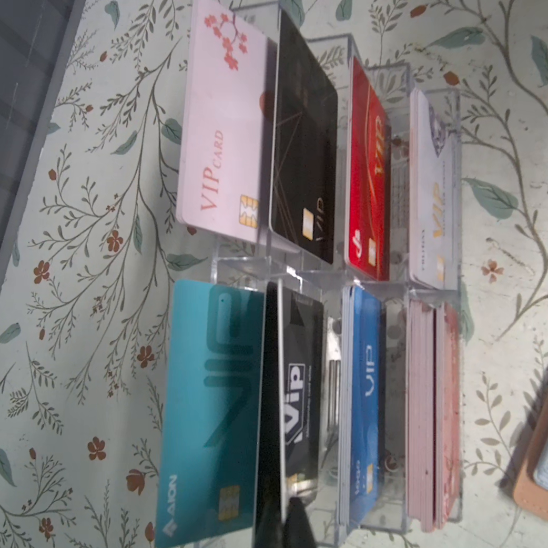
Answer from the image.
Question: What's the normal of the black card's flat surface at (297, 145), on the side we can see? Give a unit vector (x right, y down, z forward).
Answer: (0.79, -0.07, -0.61)

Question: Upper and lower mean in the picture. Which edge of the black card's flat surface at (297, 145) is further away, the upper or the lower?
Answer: upper

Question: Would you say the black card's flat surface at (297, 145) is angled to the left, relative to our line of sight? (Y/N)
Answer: N

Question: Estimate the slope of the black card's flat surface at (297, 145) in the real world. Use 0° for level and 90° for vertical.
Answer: 71°

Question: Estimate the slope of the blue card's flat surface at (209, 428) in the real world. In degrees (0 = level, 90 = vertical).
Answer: 43°

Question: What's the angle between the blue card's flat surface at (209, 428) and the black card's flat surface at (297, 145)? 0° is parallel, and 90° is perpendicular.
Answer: 28°

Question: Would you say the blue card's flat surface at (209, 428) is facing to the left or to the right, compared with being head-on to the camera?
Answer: right

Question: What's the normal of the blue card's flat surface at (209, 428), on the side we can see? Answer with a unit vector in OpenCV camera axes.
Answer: (0.41, -0.16, -0.90)

